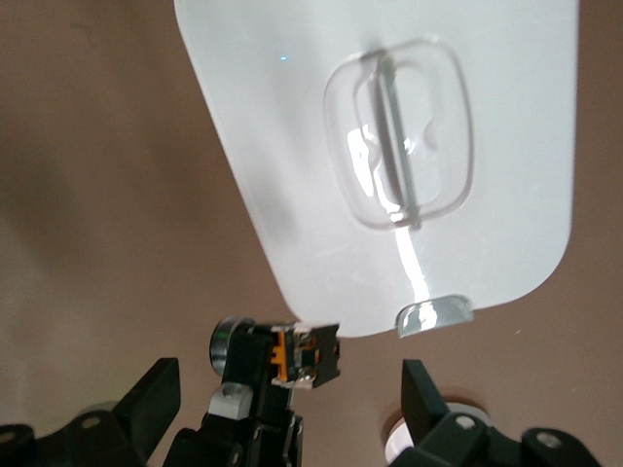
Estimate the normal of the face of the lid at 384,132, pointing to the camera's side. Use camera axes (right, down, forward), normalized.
[0.00, 0.42, -0.91]

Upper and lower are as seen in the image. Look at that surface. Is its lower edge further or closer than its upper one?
Further

